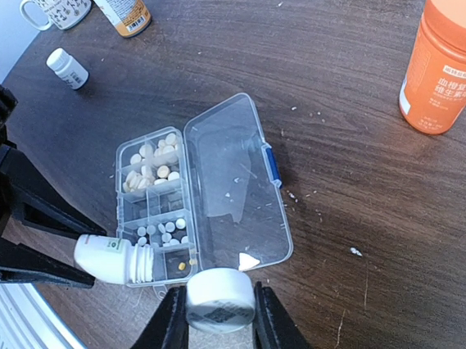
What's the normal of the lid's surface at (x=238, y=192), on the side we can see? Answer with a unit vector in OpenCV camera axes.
(-0.27, -0.35, -0.90)

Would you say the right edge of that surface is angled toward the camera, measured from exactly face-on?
yep

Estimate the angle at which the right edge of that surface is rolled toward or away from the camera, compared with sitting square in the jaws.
toward the camera by 18°

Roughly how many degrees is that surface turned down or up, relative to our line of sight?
up by 18°

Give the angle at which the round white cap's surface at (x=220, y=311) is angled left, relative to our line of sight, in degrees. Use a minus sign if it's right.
-5

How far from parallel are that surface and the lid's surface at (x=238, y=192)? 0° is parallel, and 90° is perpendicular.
52°

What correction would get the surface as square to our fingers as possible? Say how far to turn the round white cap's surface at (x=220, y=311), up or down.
turn it down by 2°

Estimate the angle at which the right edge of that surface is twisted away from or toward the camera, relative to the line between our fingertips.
away from the camera by 3°

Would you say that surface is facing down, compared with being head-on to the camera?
yep

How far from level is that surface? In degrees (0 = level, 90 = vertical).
52°

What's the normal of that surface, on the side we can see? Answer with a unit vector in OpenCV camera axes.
(0.10, 0.44, -0.89)

